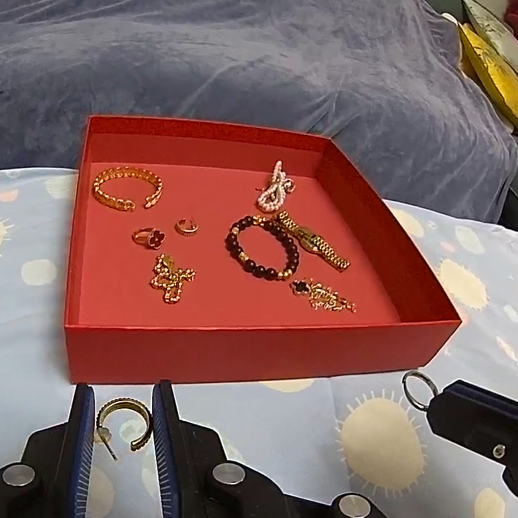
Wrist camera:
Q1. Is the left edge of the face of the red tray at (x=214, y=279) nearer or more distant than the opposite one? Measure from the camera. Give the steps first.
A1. Normal (right, down, forward): x=0.27, y=-0.73, z=-0.63
Result: Nearer

